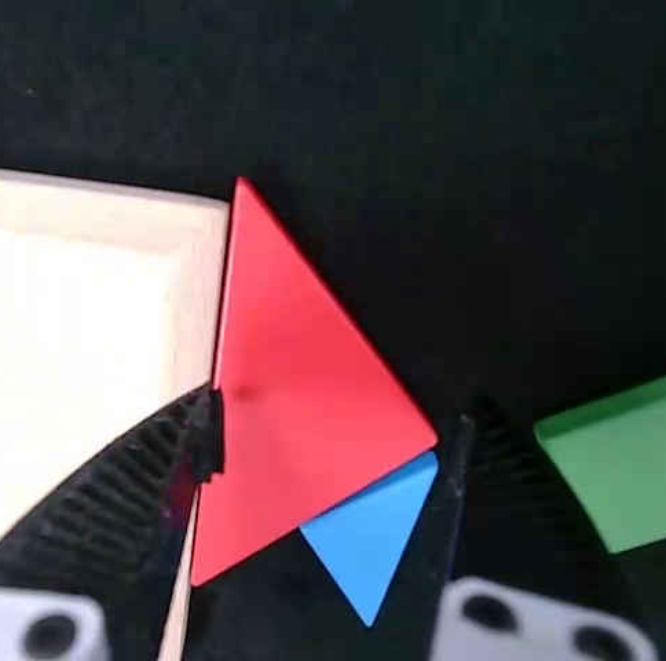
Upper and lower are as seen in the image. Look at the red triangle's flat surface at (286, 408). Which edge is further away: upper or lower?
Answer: Lower.
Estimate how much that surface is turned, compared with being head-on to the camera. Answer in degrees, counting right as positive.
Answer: 1
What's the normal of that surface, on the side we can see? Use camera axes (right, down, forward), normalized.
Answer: [0.08, 0.38, -0.92]
